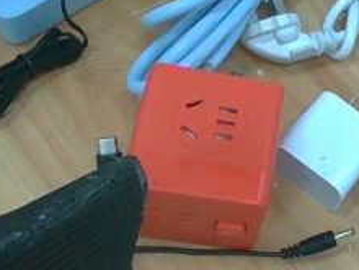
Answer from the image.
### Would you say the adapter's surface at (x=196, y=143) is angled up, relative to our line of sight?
yes

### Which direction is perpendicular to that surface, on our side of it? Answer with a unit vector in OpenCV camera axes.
[0.02, -0.44, -0.90]

